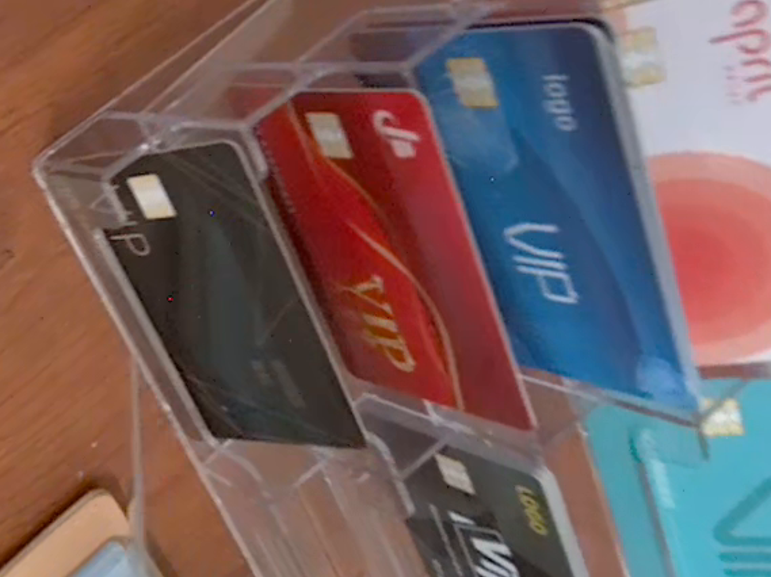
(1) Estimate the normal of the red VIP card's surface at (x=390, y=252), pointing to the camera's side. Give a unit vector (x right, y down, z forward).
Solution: x=-0.52, y=0.63, z=-0.58
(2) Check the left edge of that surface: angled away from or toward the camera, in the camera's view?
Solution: Away
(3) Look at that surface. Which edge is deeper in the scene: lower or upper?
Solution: Lower
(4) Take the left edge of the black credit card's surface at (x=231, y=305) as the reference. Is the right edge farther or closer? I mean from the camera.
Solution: Closer
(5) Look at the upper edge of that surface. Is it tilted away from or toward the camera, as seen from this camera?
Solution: Toward
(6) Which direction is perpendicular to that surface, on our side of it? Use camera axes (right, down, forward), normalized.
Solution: x=-0.25, y=0.64, z=-0.73
